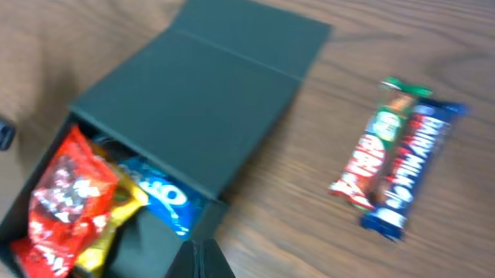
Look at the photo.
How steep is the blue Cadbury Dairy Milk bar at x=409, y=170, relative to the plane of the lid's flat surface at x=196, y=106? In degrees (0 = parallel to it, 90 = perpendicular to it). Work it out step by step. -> Ends: upper x=440, y=99; lower x=380, y=235
Axis, lower to upper (right, down, forward): x=0.44, y=-0.88, z=0.21
Other normal: x=0.09, y=-0.61, z=-0.79
Result: 24°
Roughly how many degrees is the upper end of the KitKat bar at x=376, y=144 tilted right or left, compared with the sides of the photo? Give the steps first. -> Ends: upper x=408, y=81; lower x=347, y=202
Result: Right by 27°
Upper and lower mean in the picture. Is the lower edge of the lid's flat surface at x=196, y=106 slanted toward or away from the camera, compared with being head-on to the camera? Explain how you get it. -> Normal (right, down, forward): x=0.09, y=-0.61, z=-0.79
Result: Toward
